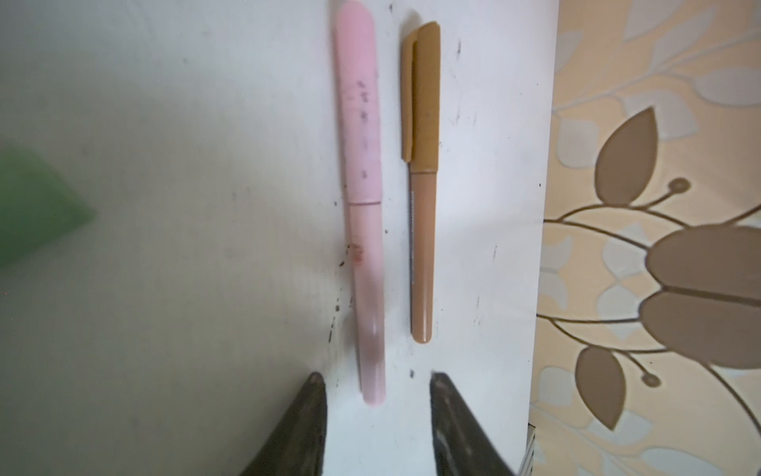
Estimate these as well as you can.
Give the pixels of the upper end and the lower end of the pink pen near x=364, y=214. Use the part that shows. x=352, y=1 and x=375, y=405
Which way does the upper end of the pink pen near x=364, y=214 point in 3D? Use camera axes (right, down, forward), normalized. [-0.05, -0.98, -0.21]
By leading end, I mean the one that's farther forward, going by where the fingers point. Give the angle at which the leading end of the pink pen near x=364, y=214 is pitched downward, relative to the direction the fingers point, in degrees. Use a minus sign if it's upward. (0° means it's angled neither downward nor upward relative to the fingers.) -75
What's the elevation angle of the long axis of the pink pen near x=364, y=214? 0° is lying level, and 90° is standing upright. 0°
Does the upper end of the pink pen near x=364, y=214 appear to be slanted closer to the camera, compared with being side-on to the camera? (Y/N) Y
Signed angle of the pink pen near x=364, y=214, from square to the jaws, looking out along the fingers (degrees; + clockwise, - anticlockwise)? -3
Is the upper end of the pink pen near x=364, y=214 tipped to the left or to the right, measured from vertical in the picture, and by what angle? 3° left
